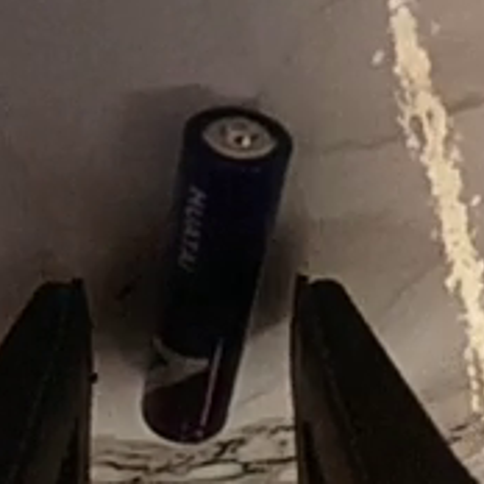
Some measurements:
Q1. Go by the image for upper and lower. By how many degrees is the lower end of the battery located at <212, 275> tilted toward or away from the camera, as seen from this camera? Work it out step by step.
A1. Ends: lower <176, 441>; upper <245, 109>
Axis, upper to lower (right, down, forward): (-0.16, 0.76, 0.63)
Result: 43 degrees away

